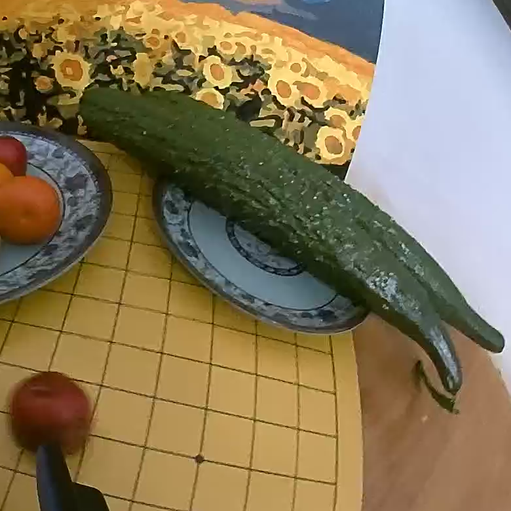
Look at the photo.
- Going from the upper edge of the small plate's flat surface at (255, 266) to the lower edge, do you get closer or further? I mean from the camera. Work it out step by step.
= Normal (right, down, forward): (0.35, -0.69, -0.63)
Result: closer
